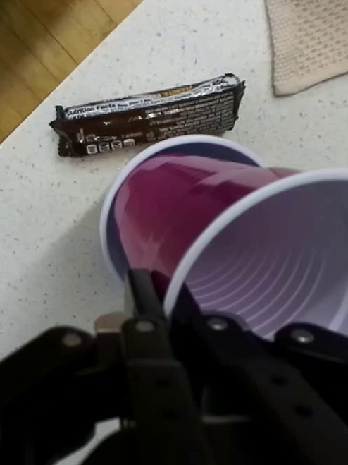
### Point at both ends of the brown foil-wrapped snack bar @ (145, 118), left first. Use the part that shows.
(51, 134) and (246, 100)

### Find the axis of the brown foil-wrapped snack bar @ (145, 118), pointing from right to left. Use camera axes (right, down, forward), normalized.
x=-0.98, y=0.15, z=-0.13

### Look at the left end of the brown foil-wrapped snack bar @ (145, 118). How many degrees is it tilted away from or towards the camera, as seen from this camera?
6° towards the camera

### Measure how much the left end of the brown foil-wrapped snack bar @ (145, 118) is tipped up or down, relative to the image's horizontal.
10° down

